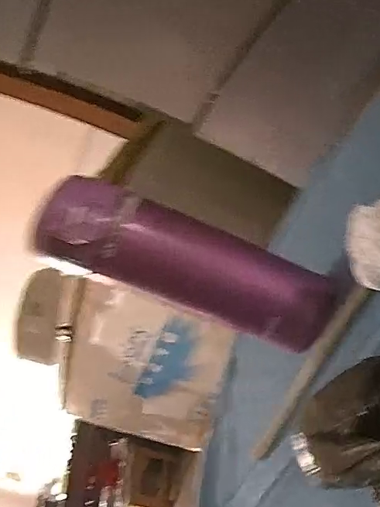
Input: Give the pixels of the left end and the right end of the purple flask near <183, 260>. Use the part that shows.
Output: <43, 204> and <326, 323>
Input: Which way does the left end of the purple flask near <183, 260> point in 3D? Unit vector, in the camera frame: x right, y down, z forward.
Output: (-0.90, -0.41, -0.12)
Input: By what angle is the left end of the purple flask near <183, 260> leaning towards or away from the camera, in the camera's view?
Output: 7° towards the camera.
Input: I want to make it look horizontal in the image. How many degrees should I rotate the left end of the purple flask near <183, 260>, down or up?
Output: Turn it 23° down.
